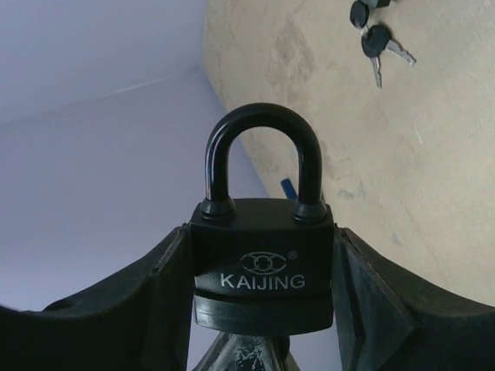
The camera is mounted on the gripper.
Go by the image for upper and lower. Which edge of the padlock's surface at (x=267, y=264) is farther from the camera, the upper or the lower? The lower edge.
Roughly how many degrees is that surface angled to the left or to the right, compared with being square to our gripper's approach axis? 0°.
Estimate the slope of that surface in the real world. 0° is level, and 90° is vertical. 65°.
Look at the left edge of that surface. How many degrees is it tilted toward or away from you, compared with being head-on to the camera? 0°.
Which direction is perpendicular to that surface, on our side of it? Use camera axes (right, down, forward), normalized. [-0.05, 0.28, -0.96]
